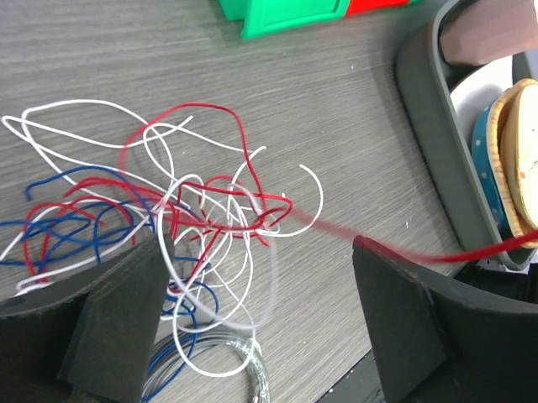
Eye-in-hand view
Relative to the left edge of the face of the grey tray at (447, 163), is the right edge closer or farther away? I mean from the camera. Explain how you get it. Normal (right, down, forward): [-0.80, 0.53, -0.27]
Result: Closer
